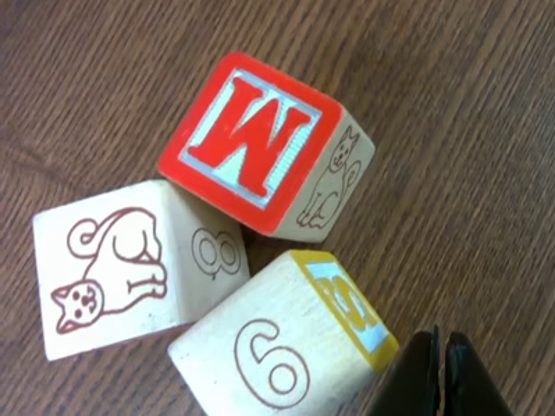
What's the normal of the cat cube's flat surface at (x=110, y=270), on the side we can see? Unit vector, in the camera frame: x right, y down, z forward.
x=-0.41, y=-0.12, z=-0.90
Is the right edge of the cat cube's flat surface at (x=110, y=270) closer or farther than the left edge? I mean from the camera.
closer
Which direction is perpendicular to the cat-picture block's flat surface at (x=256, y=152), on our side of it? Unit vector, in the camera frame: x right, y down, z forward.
x=-0.41, y=-0.12, z=-0.90
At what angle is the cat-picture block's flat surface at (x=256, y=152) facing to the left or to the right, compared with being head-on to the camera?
left by 27°
